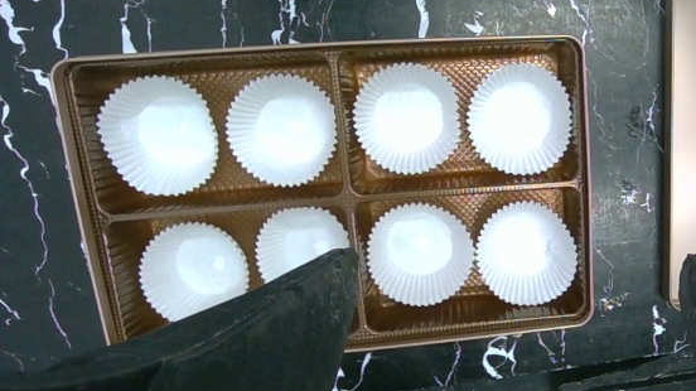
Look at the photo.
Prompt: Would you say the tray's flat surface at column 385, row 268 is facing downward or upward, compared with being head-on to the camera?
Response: downward

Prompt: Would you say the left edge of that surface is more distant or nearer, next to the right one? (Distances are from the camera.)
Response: more distant

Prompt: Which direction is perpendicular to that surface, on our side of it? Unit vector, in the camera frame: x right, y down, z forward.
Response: [-0.20, 0.18, -0.96]

